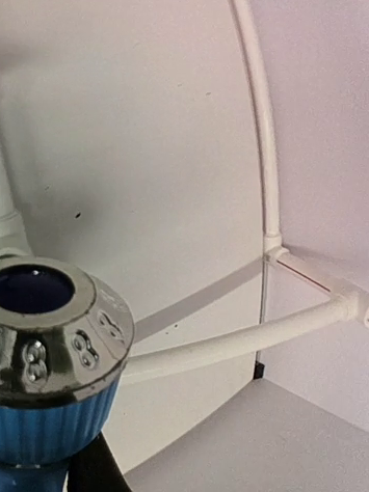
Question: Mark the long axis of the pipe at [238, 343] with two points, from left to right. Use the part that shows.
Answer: [119, 373] and [354, 302]

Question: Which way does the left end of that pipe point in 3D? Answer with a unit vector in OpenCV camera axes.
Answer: [-0.92, 0.18, -0.35]

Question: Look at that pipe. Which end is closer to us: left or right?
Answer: left

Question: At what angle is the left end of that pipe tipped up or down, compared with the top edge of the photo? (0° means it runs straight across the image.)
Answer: 17 degrees down

